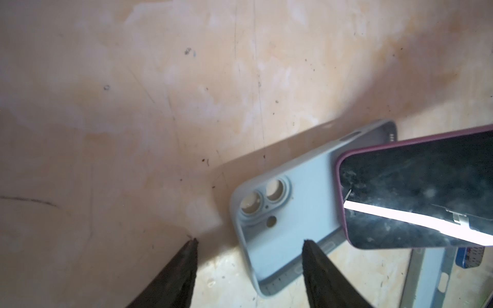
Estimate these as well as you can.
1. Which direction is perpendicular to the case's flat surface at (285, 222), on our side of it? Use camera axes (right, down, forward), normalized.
x=0.35, y=0.08, z=-0.93
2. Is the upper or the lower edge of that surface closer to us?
Upper.
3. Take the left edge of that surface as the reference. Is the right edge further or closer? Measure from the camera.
Further.
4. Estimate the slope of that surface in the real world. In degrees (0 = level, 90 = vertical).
2 degrees.
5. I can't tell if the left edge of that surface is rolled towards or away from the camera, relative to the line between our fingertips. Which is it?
Towards.
